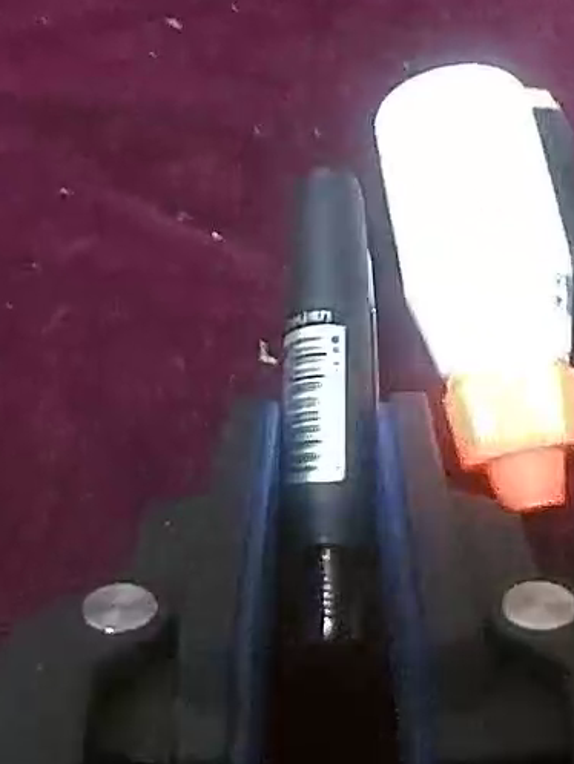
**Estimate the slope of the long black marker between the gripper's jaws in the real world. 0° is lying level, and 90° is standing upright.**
6 degrees

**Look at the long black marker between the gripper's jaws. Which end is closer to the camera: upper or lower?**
the lower end

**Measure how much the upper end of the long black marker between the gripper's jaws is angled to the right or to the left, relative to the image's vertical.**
0 degrees

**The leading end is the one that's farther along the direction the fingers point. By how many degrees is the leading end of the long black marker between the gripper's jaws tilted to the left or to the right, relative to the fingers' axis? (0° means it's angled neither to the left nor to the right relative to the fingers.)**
0 degrees

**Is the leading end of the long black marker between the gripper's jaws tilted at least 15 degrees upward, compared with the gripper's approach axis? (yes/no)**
yes

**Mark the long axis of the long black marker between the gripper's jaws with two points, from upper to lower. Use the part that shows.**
column 329, row 169 and column 331, row 642

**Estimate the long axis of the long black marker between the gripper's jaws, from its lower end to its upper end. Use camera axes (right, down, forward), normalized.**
x=0.02, y=-0.86, z=0.51

